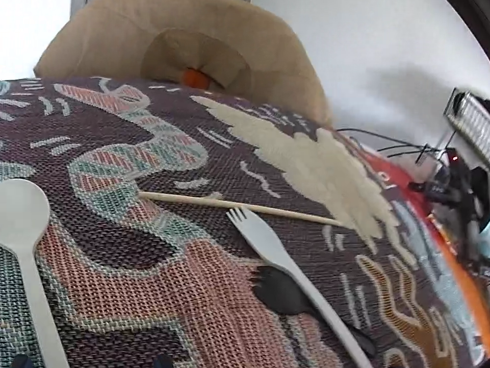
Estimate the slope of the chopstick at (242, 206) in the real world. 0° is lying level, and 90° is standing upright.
0°

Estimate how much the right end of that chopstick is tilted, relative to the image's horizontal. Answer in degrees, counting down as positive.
8

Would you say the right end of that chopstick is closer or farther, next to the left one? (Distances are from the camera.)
Farther

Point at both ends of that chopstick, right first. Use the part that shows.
(344, 225) and (138, 195)

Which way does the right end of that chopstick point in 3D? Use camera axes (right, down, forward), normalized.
(0.85, 0.12, 0.52)

